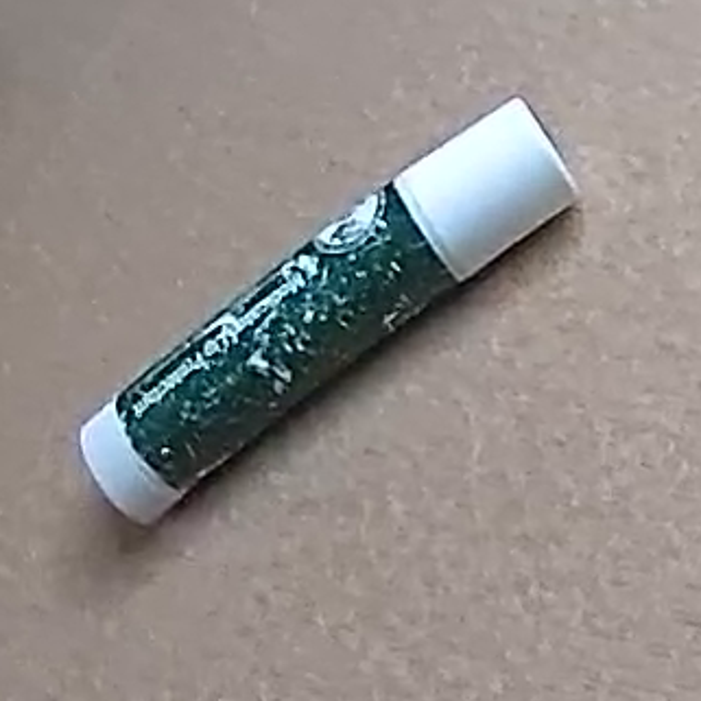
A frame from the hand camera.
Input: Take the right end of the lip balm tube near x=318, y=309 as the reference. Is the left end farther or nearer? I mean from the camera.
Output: Farther.
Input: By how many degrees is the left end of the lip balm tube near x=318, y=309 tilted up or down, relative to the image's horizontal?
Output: 38° down.
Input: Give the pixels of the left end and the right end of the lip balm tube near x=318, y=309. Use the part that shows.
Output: x=99, y=490 and x=550, y=143
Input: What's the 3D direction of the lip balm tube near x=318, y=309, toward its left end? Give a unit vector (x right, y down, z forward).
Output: x=-0.80, y=0.58, z=0.17
